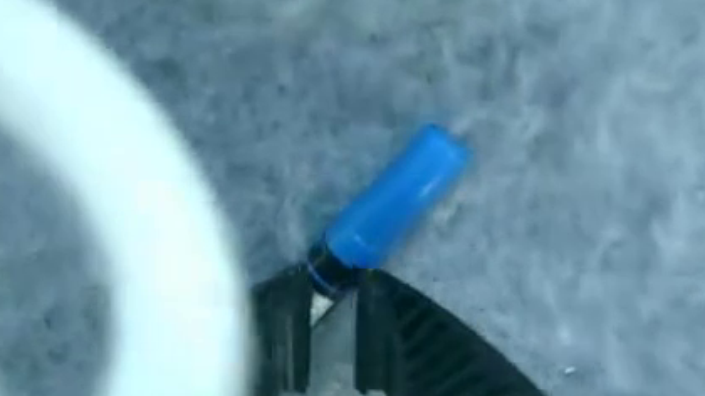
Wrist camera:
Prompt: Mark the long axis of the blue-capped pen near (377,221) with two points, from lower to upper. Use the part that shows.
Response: (297,308) and (455,136)

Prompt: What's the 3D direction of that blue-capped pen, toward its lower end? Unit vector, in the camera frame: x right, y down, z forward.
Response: [-0.62, 0.70, 0.34]

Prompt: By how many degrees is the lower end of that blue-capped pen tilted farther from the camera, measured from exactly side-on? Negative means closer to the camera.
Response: 20

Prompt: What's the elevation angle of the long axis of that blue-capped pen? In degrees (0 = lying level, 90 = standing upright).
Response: 1°.

